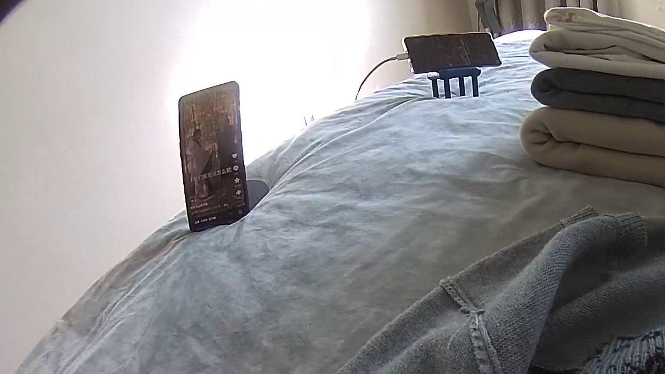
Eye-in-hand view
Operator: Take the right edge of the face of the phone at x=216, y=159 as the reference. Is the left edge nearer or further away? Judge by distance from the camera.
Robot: further away
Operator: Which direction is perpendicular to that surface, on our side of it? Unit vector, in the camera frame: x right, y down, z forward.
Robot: [-0.09, 0.01, -1.00]
